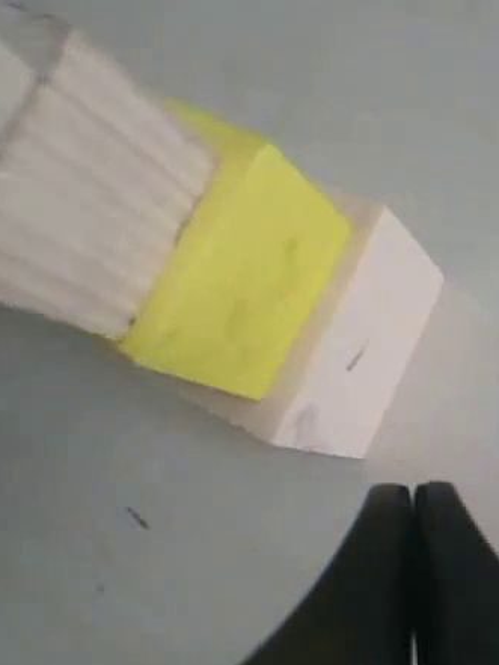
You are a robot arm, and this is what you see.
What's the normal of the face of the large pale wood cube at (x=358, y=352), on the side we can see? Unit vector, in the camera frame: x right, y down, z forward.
(0.76, 0.36, -0.54)

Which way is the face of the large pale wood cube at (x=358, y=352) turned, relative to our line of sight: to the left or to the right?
Right.

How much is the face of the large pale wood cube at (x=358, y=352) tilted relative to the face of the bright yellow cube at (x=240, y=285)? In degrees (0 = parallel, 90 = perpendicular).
3 degrees.

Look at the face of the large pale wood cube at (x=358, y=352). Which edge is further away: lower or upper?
Lower.

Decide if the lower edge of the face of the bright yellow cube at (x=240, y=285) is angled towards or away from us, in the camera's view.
Away.

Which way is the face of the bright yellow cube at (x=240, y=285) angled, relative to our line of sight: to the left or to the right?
Right.

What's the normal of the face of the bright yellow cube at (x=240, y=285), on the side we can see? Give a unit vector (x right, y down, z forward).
(0.74, 0.40, -0.55)

